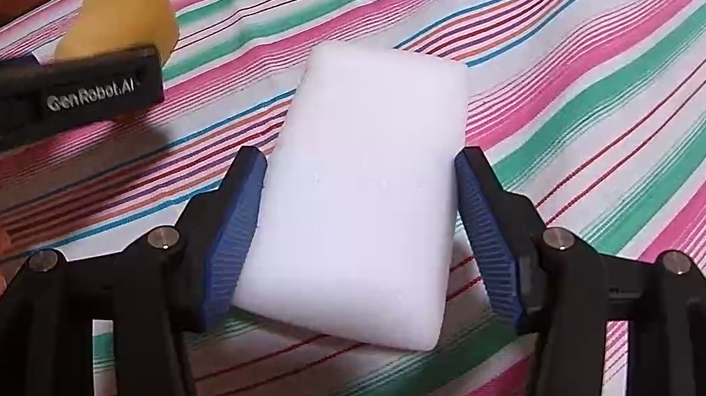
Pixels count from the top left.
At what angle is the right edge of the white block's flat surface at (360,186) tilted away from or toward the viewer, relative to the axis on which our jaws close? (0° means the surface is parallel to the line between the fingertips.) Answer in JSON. {"direction": "away", "degrees": 1}
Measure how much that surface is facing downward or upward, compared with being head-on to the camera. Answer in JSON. {"direction": "up", "degrees": 25}
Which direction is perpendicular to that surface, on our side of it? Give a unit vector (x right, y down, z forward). (0.01, -0.40, -0.92)
